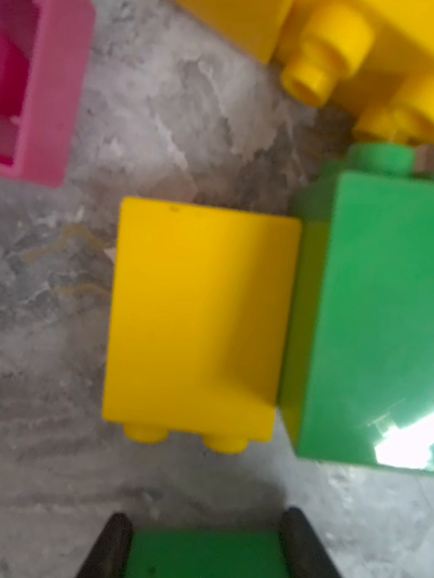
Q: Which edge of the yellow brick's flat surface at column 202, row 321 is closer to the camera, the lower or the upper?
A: upper
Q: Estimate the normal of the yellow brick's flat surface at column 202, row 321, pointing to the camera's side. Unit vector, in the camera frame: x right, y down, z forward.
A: (0.02, 0.15, -0.99)
